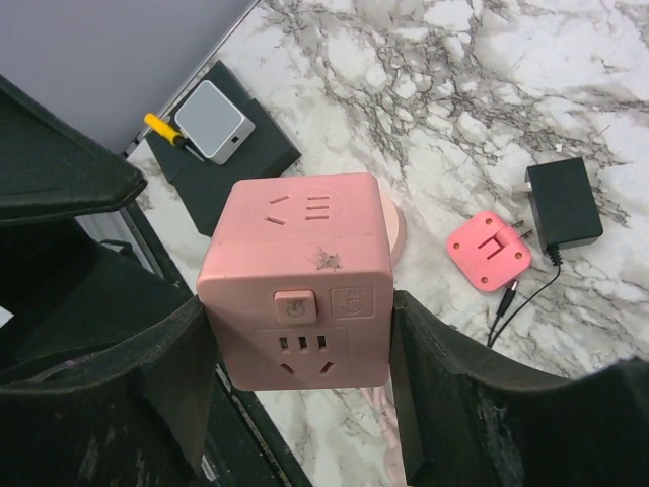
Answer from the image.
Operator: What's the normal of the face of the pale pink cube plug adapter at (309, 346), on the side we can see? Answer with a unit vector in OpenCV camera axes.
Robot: (-0.02, 0.56, -0.83)
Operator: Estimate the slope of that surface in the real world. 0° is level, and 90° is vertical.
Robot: 52°
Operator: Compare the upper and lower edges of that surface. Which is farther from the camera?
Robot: the lower edge
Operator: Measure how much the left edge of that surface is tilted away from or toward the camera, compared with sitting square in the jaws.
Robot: 1° away from the camera
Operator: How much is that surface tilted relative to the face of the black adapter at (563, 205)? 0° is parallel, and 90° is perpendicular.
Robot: 51°
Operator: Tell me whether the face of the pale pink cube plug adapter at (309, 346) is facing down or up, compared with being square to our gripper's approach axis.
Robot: up
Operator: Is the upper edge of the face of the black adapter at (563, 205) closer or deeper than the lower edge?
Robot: deeper
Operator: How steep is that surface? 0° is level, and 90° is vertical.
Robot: 3°
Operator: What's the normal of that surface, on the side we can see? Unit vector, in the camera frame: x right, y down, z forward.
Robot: (-0.37, -0.23, -0.90)
